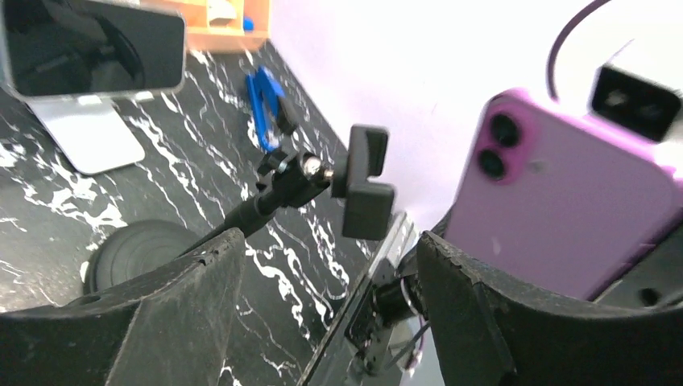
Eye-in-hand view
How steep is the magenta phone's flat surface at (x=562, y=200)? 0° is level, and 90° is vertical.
56 degrees
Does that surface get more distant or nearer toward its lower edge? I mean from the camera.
more distant
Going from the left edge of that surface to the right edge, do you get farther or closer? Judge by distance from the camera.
closer
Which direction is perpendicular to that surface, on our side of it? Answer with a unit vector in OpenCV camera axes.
(-0.78, 0.44, -0.46)
